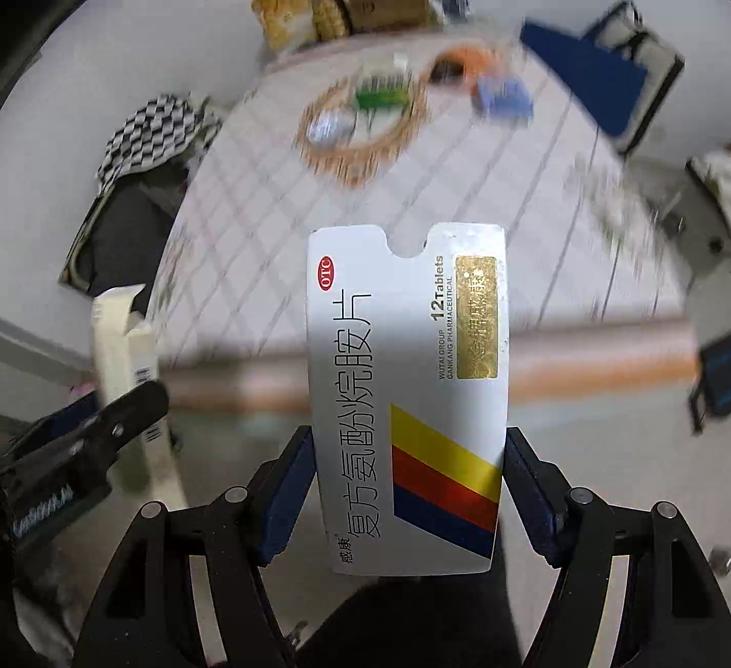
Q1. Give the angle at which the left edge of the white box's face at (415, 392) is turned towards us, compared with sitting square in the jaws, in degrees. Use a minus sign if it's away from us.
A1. -1

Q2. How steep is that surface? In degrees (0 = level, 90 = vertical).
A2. 17°.

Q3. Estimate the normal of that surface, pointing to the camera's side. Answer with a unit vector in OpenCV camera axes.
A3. (-0.14, -0.06, -0.99)

